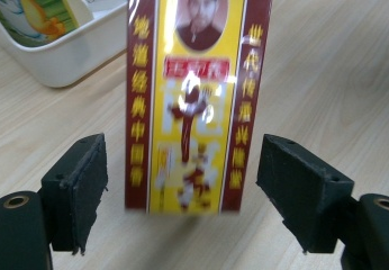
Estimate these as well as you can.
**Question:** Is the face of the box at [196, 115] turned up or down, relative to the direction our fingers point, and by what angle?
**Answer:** 7 deg up

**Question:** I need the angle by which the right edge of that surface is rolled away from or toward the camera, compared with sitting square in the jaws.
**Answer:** 0 deg

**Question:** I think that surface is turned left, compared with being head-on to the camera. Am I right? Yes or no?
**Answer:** no

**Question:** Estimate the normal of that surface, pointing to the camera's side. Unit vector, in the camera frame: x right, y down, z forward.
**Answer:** [0.13, 0.19, -0.97]

